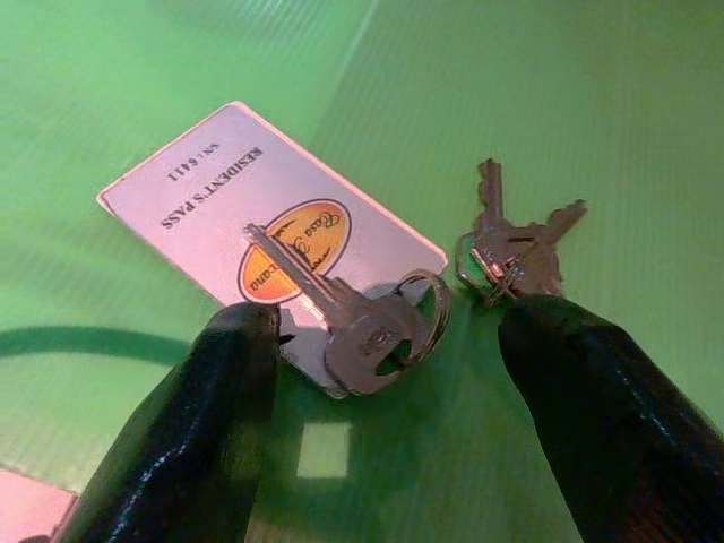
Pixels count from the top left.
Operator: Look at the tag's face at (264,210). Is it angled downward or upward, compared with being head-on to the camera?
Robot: up
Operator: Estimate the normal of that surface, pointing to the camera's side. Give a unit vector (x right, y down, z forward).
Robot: x=0.19, y=-0.46, z=-0.87
